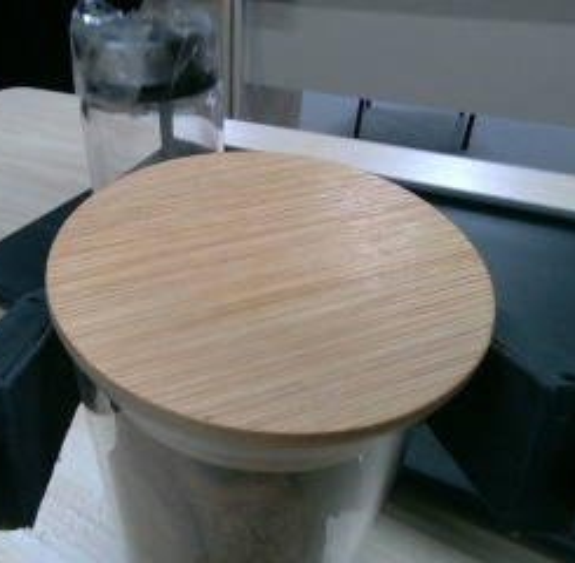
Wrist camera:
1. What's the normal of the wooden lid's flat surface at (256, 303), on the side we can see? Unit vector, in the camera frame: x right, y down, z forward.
(0.12, -0.74, -0.66)
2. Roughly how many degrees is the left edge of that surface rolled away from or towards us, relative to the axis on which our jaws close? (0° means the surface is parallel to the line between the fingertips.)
0 degrees
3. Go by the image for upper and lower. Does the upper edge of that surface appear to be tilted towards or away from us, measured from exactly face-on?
away
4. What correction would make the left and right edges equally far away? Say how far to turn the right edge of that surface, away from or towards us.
turn it 7 degrees towards us
